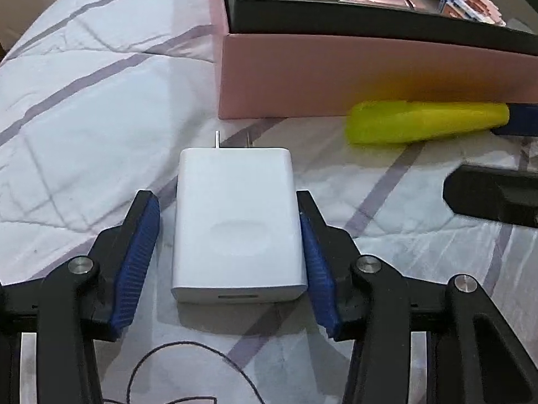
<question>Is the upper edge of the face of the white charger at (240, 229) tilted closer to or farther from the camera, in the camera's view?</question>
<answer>farther</answer>
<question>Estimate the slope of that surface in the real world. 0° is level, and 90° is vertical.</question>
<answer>2°</answer>
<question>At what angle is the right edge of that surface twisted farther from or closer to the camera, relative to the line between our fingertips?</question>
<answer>2° farther</answer>
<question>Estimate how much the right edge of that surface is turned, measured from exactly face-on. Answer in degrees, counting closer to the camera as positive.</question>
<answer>-6</answer>
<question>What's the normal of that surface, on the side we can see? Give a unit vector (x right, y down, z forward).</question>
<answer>[0.17, -0.42, -0.89]</answer>
